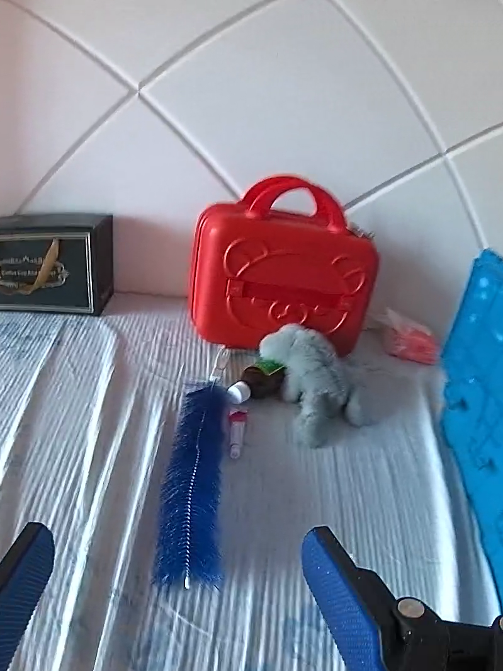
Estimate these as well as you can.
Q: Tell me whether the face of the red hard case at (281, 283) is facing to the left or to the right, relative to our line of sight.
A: right
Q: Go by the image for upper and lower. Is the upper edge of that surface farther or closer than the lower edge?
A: closer
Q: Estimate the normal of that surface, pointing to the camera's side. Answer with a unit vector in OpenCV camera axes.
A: (0.13, 0.44, -0.89)
